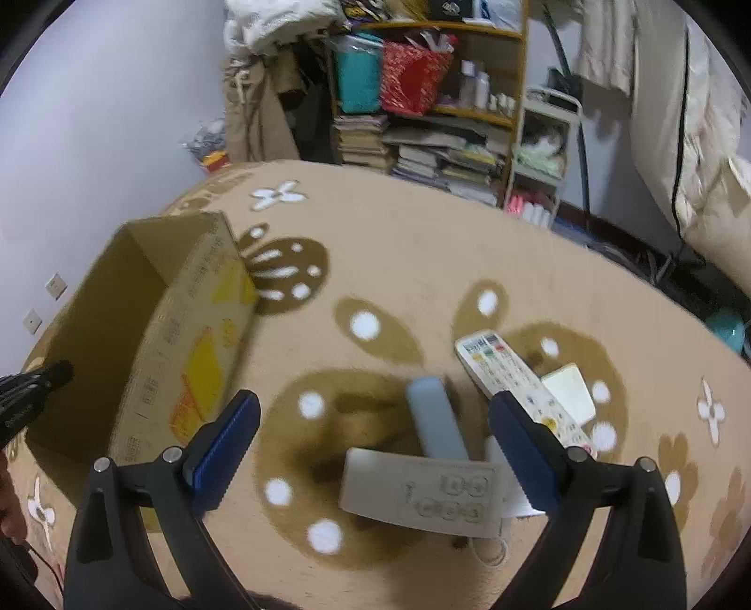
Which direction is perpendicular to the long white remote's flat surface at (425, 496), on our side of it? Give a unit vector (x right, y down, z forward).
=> [-0.43, -0.49, -0.75]
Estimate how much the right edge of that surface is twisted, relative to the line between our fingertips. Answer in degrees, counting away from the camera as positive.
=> -26
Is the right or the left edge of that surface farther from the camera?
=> the left edge
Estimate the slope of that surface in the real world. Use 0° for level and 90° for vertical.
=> 23°
